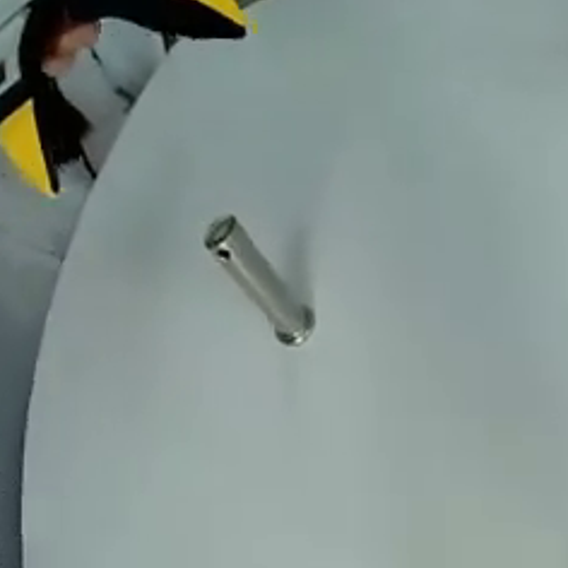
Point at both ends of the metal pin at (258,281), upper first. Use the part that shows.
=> (214,221) and (305,339)
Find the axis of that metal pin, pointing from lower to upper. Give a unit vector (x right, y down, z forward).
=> (-0.45, -0.57, -0.69)
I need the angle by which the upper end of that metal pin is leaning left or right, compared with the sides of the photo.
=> Left by 38°
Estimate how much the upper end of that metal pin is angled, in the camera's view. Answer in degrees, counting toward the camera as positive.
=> 42
